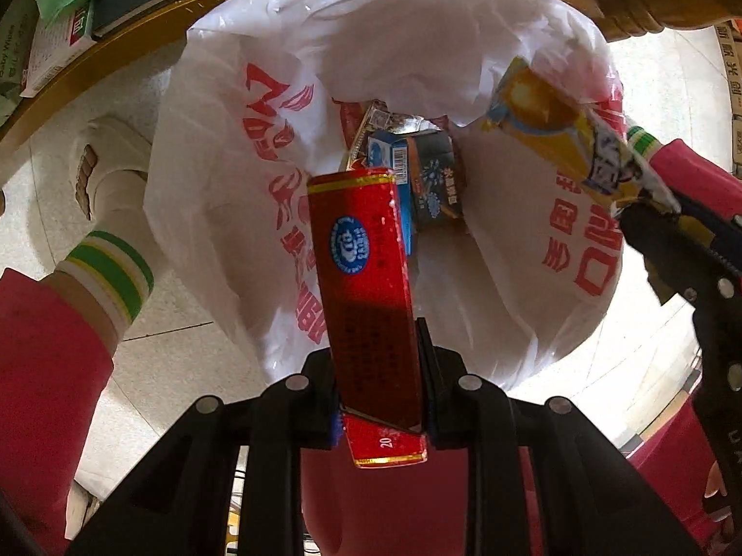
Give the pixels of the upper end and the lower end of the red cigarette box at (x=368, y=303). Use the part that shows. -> (x=353, y=170) and (x=386, y=436)
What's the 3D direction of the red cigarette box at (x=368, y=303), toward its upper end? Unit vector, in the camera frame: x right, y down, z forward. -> (-0.12, -0.99, -0.11)
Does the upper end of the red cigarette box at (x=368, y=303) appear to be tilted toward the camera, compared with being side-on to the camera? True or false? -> True
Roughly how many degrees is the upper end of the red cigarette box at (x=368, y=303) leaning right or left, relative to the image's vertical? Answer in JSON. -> {"direction": "left", "degrees": 7}
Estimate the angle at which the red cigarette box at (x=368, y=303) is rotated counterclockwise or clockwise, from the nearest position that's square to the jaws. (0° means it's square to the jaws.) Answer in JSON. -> {"direction": "counterclockwise", "degrees": 7}
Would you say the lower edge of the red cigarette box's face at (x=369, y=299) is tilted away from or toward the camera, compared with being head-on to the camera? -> Away
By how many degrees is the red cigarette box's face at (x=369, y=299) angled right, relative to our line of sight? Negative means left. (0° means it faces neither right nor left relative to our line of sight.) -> -6
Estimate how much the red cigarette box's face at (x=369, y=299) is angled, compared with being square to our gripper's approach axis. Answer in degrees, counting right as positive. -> -4
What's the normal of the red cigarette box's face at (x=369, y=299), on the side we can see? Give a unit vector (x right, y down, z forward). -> (-0.09, 0.13, -0.99)
